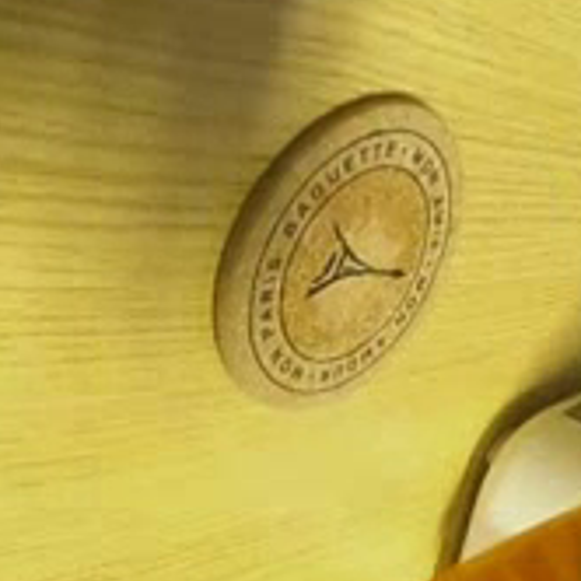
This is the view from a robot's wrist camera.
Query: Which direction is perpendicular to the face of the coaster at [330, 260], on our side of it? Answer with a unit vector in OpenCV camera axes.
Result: (0.70, 0.30, -0.65)
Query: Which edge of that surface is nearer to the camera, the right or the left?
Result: The left edge.
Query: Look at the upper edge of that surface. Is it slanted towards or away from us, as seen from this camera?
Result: Towards us.
